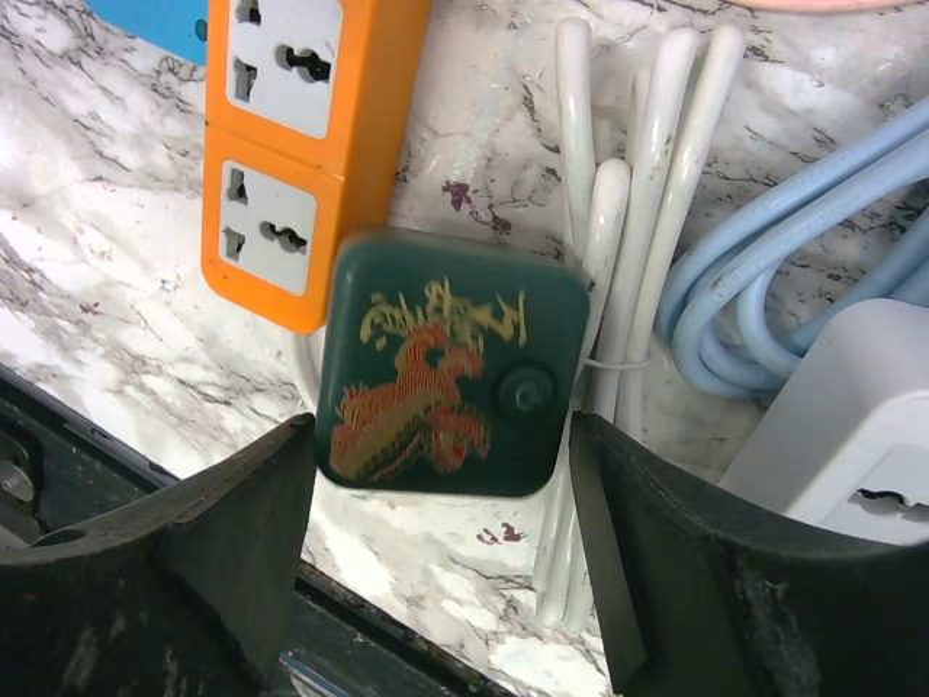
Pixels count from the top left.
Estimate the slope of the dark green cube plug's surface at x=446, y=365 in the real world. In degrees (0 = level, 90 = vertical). 32°.
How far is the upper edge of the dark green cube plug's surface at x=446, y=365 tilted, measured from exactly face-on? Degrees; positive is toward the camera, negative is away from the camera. 18
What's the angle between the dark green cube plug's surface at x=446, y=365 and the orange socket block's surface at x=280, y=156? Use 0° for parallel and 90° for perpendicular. 32°.
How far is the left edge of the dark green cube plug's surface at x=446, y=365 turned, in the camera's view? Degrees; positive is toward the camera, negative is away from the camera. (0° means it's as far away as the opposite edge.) 8
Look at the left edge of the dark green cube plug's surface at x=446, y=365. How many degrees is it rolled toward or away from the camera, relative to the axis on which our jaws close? Toward by 10°.
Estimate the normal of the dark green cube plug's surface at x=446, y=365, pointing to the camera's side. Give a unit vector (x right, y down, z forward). [0.16, 0.29, -0.94]
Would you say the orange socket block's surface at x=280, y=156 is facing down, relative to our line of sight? Yep.
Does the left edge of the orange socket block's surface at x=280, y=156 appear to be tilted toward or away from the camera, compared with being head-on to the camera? Away.
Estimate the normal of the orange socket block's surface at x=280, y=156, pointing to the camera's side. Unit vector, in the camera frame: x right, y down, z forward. [-0.36, 0.41, -0.84]
